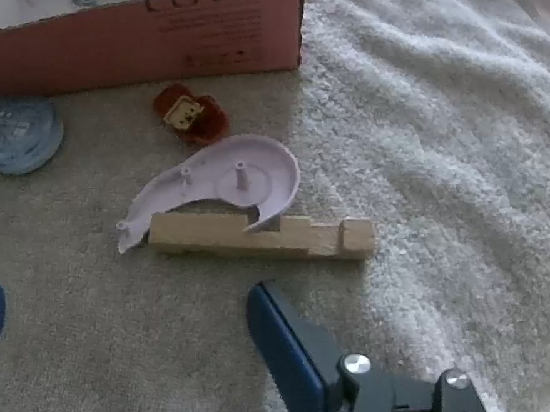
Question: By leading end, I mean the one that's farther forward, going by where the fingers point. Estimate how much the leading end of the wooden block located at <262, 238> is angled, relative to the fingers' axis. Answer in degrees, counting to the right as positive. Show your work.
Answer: Ends: left <149, 230>; right <374, 243>
Axis, right to left (right, down, forward): [-0.99, -0.06, -0.10]
Fingers: [-0.37, -0.31, 0.88]
Result: -72

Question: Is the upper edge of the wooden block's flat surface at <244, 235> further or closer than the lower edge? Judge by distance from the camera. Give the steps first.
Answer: Normal (right, down, forward): [0.06, -0.30, -0.95]
Result: Further

